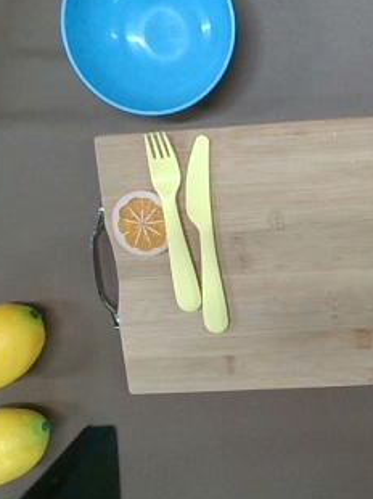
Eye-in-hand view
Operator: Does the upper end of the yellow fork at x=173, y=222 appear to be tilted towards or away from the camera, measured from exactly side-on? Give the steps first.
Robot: Ends: upper x=157, y=131; lower x=190, y=311
Axis, lower to upper (right, down, forward): x=-0.18, y=-0.97, z=-0.19
Result: towards the camera
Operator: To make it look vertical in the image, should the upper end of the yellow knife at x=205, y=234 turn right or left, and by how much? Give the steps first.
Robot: Ends: upper x=193, y=136; lower x=218, y=332
Result: turn it right by 7°
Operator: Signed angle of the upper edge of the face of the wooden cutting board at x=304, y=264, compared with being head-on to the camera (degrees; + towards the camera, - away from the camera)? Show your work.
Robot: Normal (right, down, forward): x=-0.26, y=0.25, z=-0.93
Result: 16
